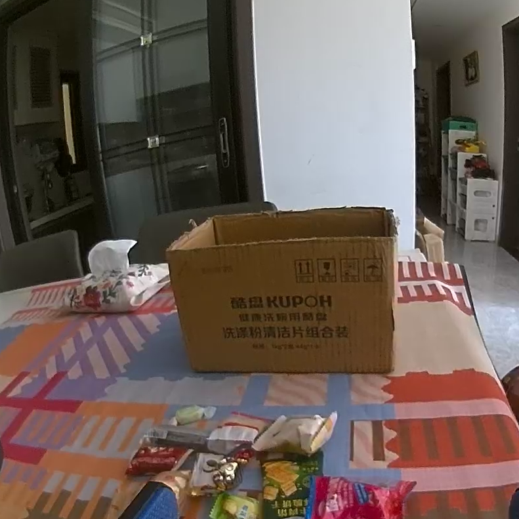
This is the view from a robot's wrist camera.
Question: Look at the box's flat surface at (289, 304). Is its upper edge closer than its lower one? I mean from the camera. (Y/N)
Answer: Y

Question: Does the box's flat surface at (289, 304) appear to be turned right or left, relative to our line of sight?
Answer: Left

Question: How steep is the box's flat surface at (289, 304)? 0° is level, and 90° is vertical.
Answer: 89°

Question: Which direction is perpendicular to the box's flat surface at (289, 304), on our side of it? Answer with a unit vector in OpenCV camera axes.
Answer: [-0.25, 0.34, -0.91]

